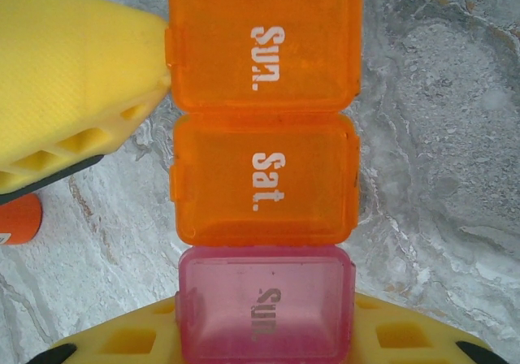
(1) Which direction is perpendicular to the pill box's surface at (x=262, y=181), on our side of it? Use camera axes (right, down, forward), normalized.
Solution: (-0.05, 0.04, -1.00)
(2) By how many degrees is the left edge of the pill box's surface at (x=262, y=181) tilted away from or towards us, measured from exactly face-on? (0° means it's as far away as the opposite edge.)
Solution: away by 2 degrees
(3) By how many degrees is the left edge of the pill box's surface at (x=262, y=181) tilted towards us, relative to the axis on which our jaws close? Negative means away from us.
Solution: -2
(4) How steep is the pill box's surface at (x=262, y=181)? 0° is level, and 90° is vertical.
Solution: 24 degrees
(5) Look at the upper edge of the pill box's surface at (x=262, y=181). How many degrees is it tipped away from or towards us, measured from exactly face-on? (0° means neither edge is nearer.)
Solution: towards by 2 degrees
